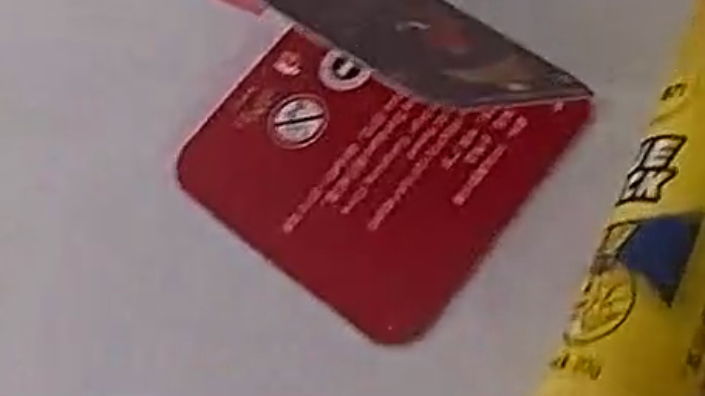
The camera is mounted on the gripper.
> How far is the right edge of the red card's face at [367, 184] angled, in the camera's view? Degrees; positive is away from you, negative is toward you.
-14
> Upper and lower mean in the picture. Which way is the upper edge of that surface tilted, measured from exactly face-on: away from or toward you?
away
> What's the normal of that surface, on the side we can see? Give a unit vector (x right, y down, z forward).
x=-0.23, y=-0.40, z=-0.89
